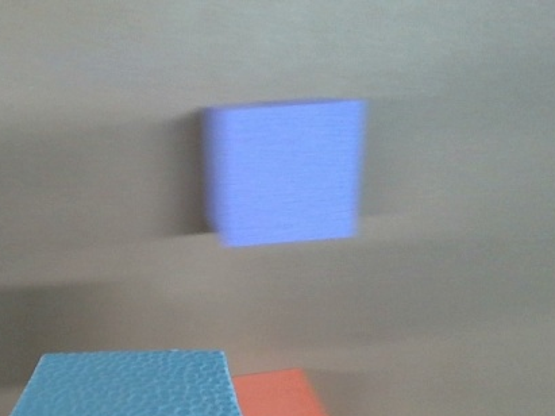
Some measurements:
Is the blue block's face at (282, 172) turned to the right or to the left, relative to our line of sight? right
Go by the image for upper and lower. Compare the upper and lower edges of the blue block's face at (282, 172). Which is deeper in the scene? lower
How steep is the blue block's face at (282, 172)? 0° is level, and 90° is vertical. 2 degrees
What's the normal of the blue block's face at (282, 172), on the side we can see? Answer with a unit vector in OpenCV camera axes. (0.21, 0.21, -0.95)
